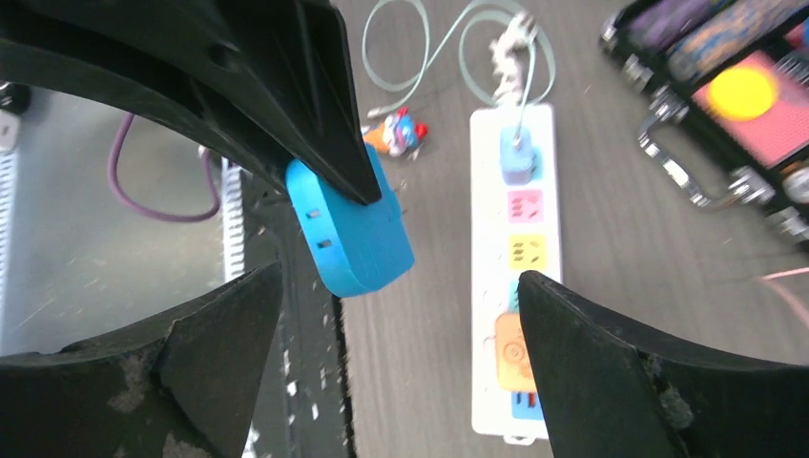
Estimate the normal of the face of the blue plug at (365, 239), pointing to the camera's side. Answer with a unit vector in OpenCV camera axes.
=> [0.78, -0.23, -0.58]
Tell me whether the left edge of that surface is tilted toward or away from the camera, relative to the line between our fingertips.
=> toward the camera
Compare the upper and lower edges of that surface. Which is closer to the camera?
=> the lower edge
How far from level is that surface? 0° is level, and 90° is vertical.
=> 66°
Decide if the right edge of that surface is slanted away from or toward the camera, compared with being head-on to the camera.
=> away from the camera
